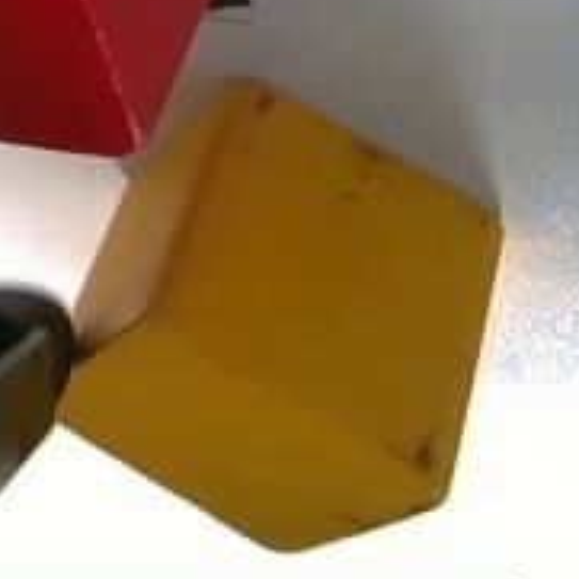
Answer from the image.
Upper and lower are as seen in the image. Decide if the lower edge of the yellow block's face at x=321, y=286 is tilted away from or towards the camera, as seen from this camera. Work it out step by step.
Normal (right, down, forward): (0.53, -0.33, -0.78)
Result: towards the camera
